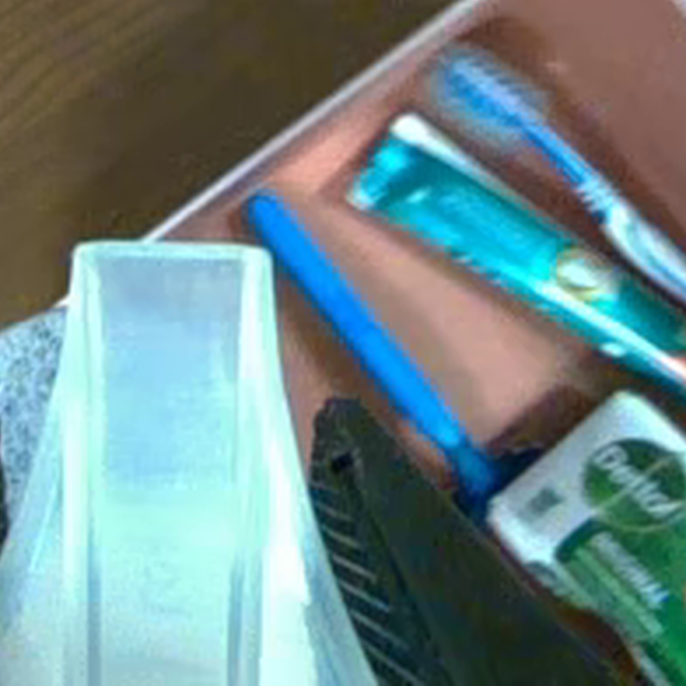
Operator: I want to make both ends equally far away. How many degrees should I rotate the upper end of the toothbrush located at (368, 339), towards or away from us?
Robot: Turn it 1 degree away from us.
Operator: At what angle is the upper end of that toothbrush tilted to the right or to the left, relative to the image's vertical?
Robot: 39 degrees left.
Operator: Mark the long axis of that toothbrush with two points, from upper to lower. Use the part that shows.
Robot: (252, 197) and (495, 495)
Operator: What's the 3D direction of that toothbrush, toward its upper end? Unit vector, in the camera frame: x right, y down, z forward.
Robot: (-0.63, -0.78, 0.00)
